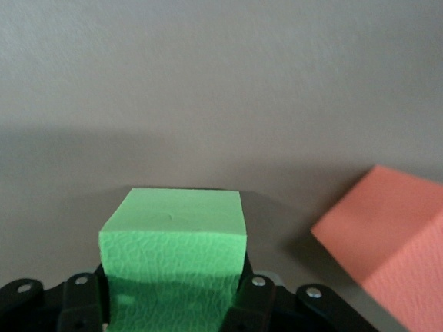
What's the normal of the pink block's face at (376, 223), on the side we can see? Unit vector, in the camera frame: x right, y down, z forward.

(-0.74, -0.64, -0.19)

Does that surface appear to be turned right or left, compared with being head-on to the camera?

left

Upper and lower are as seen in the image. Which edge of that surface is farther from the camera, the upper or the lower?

the upper edge

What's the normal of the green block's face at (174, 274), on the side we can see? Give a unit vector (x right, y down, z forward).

(0.07, 0.24, -0.97)

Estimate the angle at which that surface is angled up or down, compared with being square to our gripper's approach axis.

6 degrees down

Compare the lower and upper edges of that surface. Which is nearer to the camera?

the upper edge

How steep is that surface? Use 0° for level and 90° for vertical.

2 degrees

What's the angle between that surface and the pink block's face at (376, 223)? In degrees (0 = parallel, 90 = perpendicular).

89 degrees

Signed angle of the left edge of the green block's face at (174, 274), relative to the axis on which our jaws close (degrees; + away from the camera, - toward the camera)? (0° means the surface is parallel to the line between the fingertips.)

0

